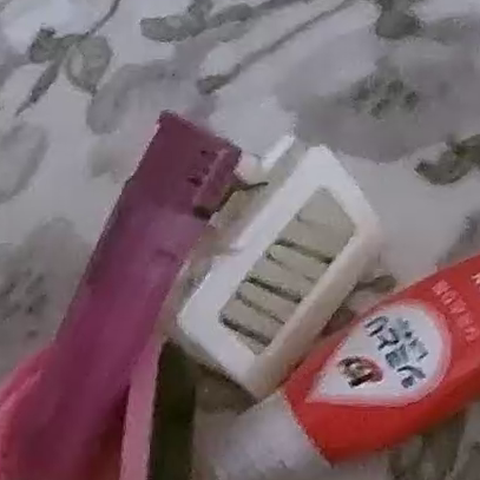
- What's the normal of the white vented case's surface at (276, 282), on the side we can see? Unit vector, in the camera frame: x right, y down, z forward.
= x=0.54, y=0.15, z=-0.83
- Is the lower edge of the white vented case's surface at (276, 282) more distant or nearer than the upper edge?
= more distant
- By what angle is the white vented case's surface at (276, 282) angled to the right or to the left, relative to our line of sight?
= right by 36°
